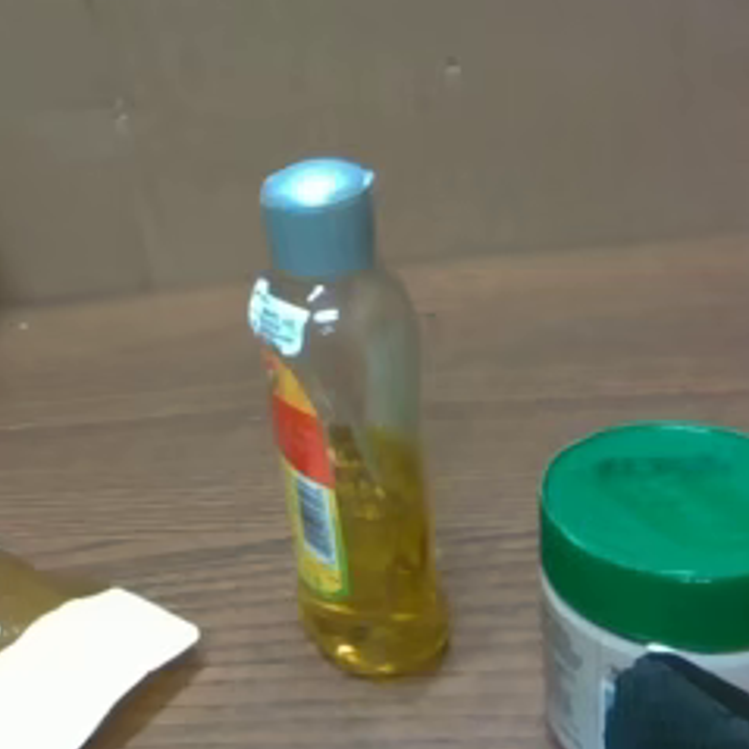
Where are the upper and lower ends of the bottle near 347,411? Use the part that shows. 307,160 and 388,674
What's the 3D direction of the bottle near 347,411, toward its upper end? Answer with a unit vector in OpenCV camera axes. [-0.12, -0.89, -0.44]
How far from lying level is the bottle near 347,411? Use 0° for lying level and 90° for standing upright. 86°
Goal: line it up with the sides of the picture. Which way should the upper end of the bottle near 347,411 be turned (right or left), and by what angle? Turn it right by 9°
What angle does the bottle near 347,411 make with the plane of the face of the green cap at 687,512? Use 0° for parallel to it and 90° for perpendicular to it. 83°
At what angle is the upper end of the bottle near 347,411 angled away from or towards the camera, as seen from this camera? Towards by 29°
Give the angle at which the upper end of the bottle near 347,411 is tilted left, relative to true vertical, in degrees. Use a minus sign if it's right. 1
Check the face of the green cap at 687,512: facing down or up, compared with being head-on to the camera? Up
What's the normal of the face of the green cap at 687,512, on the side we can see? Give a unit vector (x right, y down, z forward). [-0.09, -0.83, -0.54]
